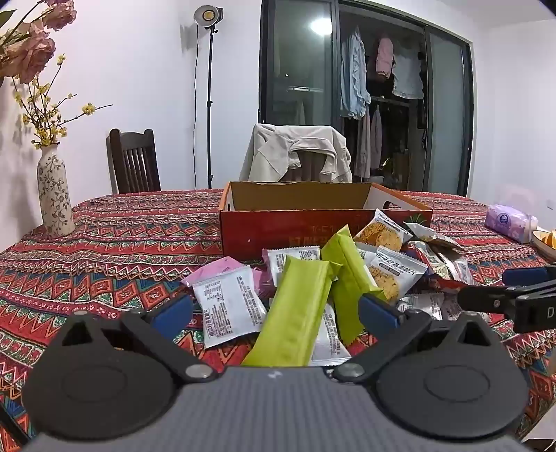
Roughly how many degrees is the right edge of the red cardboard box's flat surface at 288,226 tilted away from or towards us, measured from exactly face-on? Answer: Away from us by 10 deg.
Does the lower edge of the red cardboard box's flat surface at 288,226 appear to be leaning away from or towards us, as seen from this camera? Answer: Away from us.
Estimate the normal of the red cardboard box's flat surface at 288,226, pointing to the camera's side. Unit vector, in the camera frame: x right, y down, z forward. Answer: (0.13, 0.37, -0.92)
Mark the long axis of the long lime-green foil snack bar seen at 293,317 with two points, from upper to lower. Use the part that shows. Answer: 313,255 and 272,377
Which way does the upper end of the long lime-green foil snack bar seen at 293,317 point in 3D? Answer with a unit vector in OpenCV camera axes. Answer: (0.29, -0.54, 0.79)
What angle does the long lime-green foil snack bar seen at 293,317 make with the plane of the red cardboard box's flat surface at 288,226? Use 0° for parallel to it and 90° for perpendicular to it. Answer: 63 deg.
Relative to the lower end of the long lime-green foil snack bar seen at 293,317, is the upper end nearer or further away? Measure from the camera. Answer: Further away.
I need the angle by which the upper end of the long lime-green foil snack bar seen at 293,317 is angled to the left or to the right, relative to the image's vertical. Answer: To the right by 18 deg.
